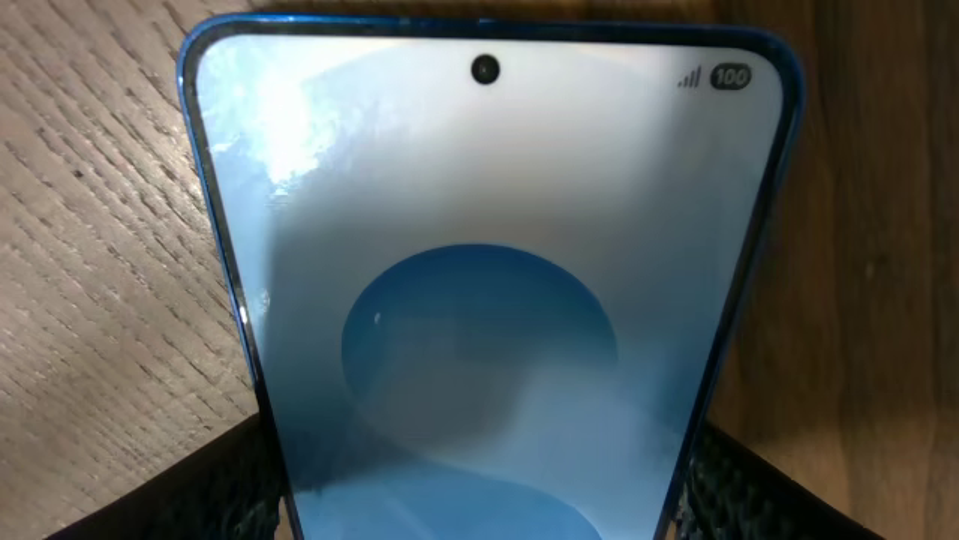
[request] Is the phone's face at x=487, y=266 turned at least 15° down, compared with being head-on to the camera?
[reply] yes
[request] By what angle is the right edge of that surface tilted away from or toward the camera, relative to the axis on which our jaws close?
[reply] 0°
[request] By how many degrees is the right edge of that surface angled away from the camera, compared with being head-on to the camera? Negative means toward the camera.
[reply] 1
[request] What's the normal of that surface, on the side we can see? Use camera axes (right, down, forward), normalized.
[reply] [0.00, 0.43, -0.90]
